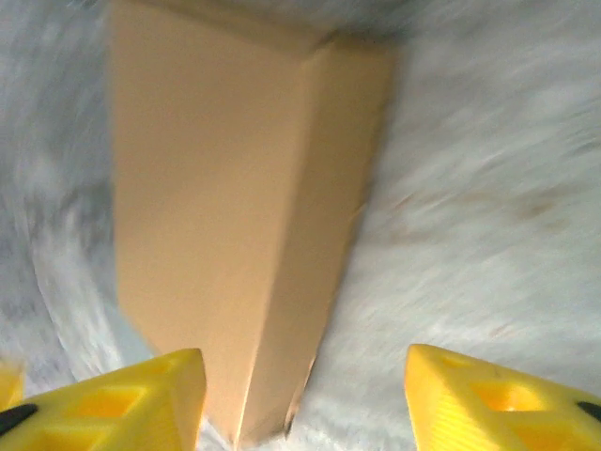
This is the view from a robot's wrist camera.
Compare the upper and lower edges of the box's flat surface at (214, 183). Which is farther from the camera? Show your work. Normal (right, down, forward): x=-0.65, y=0.25, z=-0.71
Result: The lower edge
